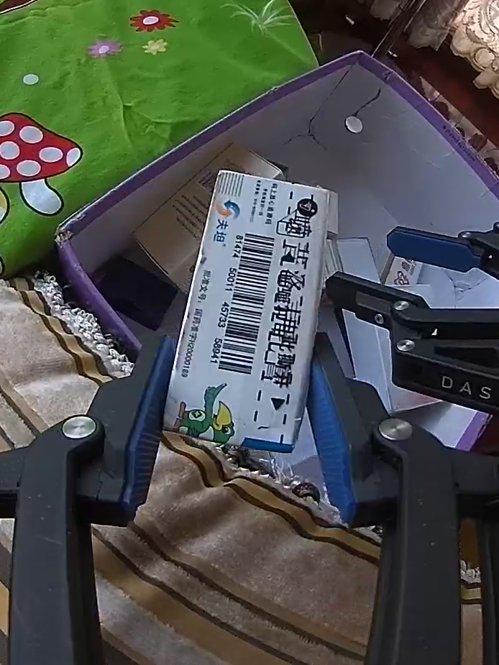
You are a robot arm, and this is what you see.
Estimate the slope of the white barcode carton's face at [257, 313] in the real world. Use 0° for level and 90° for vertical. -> 15°
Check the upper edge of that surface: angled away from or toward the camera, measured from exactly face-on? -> Away
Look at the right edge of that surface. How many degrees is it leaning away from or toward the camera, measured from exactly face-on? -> Away by 5°
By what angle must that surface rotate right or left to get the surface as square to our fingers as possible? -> Turn it left by 2°
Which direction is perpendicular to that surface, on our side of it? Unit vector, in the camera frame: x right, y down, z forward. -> (0.07, -0.22, -0.97)
